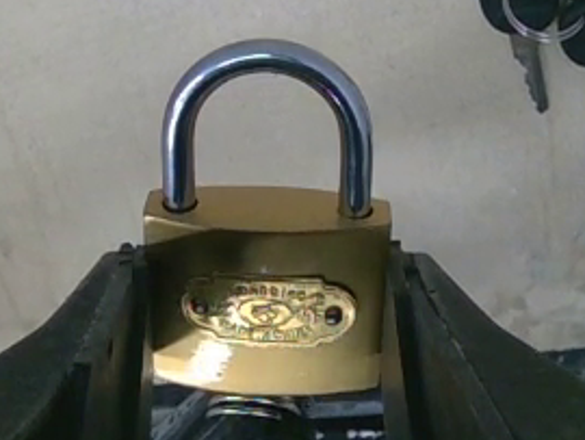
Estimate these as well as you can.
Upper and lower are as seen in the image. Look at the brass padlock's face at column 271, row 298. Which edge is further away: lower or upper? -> lower
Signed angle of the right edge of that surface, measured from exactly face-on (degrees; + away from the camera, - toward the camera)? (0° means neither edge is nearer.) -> -2
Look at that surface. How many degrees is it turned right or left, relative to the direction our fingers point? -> 1 degree left
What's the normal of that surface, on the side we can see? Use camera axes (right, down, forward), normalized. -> (-0.01, 0.41, -0.91)
